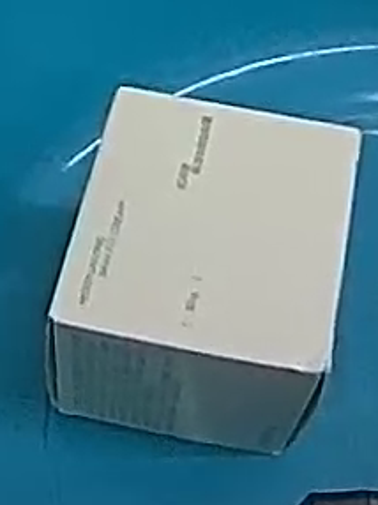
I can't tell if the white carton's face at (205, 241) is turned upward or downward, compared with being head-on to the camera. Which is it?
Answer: Upward.
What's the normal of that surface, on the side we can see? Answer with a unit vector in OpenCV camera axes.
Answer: (0.05, -0.44, -0.90)
